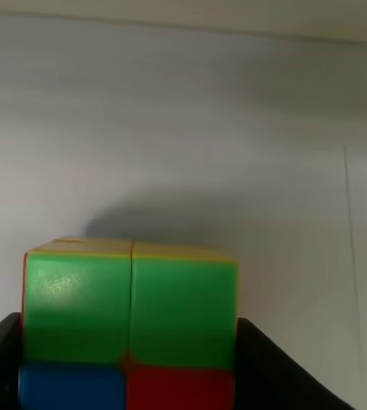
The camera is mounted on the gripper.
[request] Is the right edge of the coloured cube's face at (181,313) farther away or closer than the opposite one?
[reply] farther away
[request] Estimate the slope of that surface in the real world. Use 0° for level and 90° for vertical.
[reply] 13°
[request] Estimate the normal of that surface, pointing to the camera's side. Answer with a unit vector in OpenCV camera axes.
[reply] x=0.16, y=-0.03, z=-0.99
